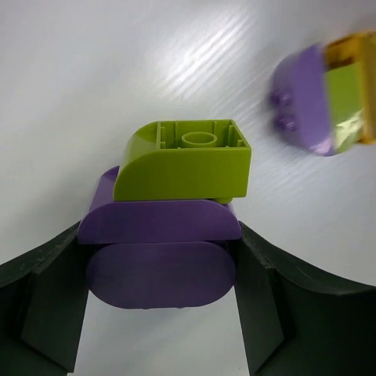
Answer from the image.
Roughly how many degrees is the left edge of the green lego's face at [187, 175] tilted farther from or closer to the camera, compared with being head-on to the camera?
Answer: 2 deg closer.
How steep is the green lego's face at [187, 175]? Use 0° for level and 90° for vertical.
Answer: 17 deg.
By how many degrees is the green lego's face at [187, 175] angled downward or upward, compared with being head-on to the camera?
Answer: 29 deg down.
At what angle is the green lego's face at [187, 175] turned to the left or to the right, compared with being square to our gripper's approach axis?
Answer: 0 deg.
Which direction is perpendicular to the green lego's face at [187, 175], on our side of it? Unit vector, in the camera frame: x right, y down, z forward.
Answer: x=0.04, y=0.51, z=-0.86
